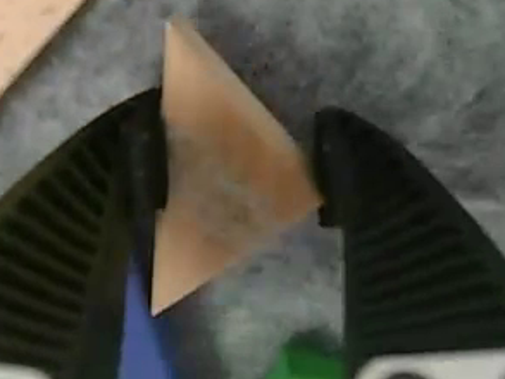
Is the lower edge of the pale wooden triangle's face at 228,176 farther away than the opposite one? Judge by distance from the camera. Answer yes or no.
Yes
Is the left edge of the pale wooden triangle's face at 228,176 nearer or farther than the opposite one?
Farther
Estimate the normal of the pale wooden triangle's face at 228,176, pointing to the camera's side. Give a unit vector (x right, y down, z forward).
(-0.20, 0.55, -0.81)
